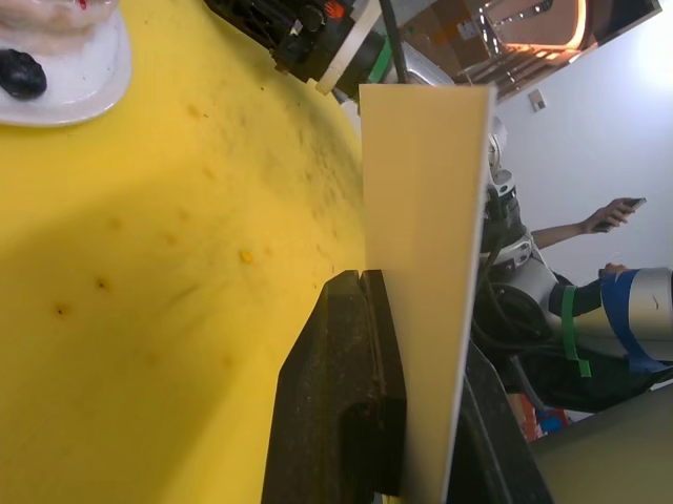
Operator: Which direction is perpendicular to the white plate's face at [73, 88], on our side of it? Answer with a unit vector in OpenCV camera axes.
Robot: x=0.93, y=-0.17, z=-0.33
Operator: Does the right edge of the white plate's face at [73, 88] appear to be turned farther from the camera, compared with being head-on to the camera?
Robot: yes
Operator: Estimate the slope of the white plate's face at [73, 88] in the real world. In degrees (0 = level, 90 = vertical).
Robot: 16 deg
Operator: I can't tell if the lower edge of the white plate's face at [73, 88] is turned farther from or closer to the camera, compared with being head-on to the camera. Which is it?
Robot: closer
